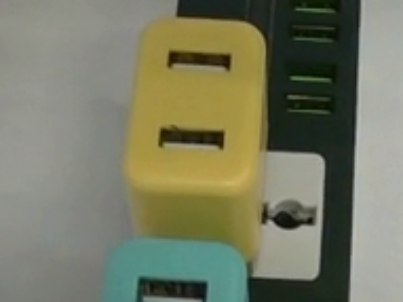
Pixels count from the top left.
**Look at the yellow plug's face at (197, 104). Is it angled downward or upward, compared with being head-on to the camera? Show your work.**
Normal (right, down, forward): [-0.04, -0.53, -0.85]
Result: upward

